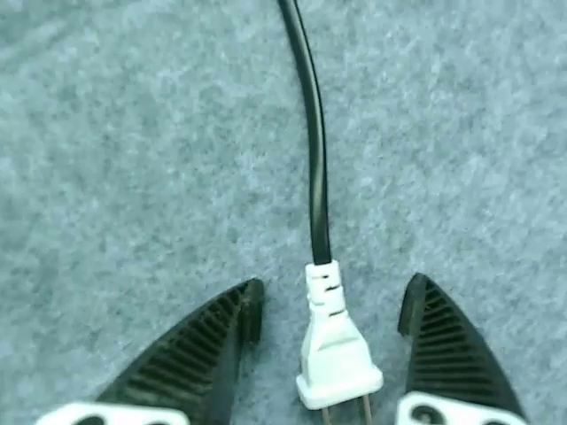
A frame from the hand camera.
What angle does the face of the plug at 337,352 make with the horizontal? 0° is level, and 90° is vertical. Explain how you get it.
Normal (right, down, forward): x=0.12, y=0.02, z=-0.99
Up: x=0.18, y=0.01, z=-0.98
Result: 3 degrees
